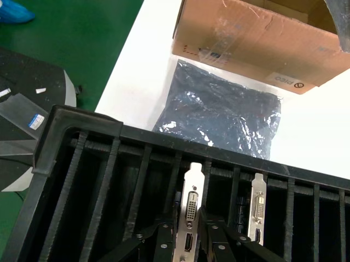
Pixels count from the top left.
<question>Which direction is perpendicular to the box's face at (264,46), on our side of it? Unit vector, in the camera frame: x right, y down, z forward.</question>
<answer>(-0.24, 0.93, -0.28)</answer>
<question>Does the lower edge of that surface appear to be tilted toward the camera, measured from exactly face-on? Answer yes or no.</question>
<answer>no</answer>
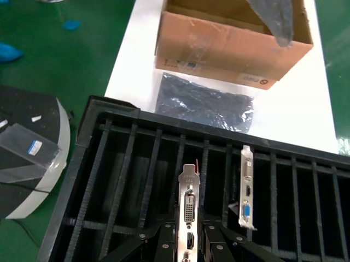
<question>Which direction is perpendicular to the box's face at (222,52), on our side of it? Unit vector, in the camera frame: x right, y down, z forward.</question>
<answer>(-0.10, 0.92, -0.37)</answer>
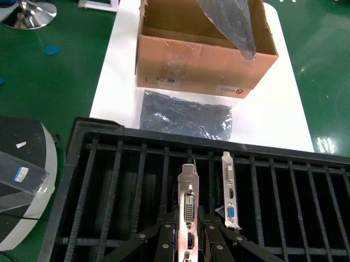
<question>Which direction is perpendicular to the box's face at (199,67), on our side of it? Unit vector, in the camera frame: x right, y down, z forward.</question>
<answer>(0.00, 0.90, -0.44)</answer>
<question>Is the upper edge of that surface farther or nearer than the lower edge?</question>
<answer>nearer</answer>
